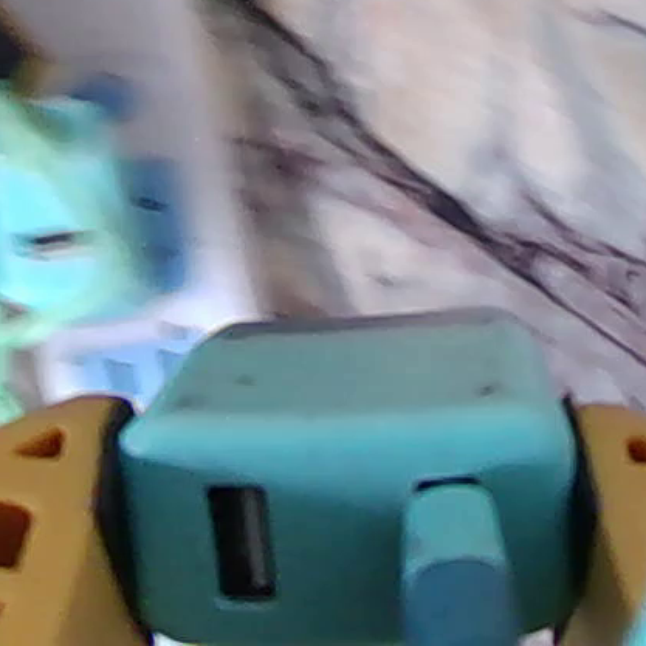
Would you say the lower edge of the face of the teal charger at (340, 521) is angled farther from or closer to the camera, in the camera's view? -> farther from the camera
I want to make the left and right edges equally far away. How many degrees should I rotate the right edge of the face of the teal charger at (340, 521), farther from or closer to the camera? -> turn it farther from the camera by 1°
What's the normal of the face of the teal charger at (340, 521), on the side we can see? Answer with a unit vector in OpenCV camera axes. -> x=-0.03, y=0.30, z=-0.95
